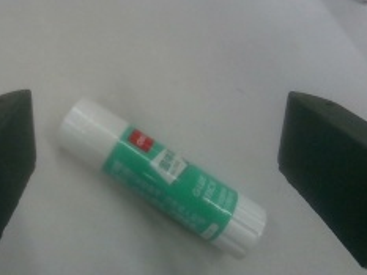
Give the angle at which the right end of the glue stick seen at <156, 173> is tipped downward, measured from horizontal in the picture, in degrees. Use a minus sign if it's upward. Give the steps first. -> Ends: right <258, 241>; left <66, 113>
Result: 34
